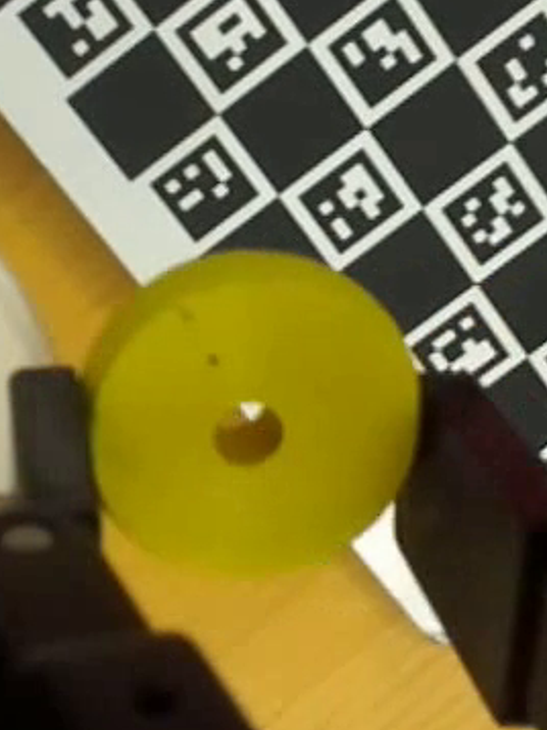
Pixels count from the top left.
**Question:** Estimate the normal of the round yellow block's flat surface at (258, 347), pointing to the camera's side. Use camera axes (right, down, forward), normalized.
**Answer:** [0.24, 0.27, -0.93]

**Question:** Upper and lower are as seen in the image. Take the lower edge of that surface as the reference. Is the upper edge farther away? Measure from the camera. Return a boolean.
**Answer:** False

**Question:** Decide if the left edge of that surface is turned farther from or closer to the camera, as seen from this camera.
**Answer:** Closer to the camera.

